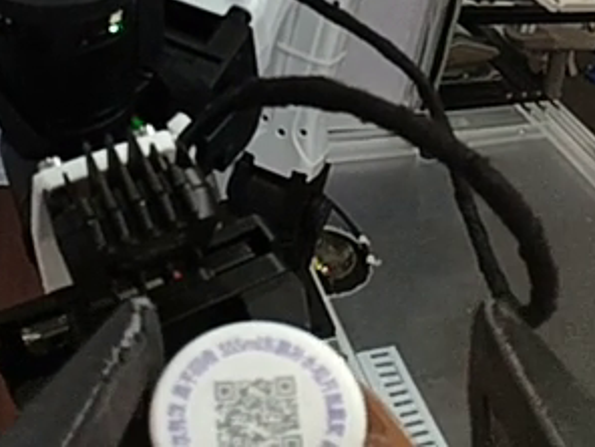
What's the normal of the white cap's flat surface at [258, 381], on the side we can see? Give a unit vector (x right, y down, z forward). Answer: [-0.07, -0.48, -0.87]
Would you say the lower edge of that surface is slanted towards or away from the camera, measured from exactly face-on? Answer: towards
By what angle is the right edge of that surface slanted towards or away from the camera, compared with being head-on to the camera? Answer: 7 degrees towards
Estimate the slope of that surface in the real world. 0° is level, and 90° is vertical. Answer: 21 degrees
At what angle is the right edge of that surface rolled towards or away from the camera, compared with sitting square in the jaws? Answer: 3 degrees towards
